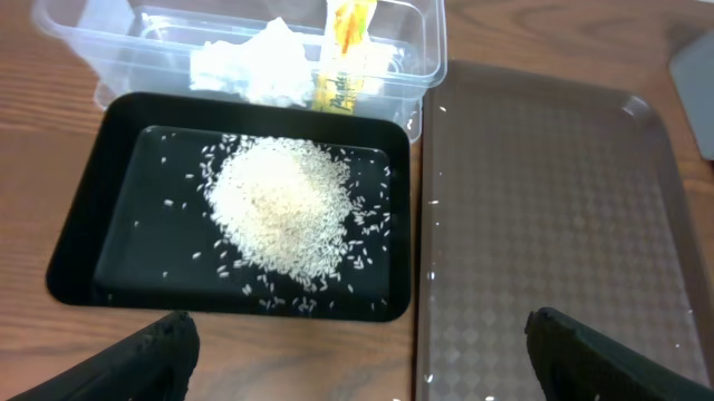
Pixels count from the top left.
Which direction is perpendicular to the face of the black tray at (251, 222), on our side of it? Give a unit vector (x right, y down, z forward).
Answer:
(0.13, -0.36, -0.92)
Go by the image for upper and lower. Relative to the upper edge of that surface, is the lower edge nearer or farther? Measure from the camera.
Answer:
Nearer.
